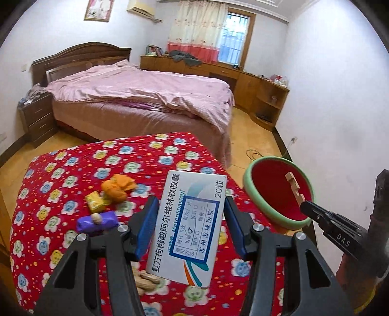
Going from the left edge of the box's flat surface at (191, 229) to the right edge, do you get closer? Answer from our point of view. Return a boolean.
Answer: true
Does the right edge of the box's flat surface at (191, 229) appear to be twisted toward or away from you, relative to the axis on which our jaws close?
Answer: toward
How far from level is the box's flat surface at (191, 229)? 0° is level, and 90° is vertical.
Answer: 26 deg
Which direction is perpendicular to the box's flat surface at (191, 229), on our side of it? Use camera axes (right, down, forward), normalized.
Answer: [-0.14, -0.57, -0.81]
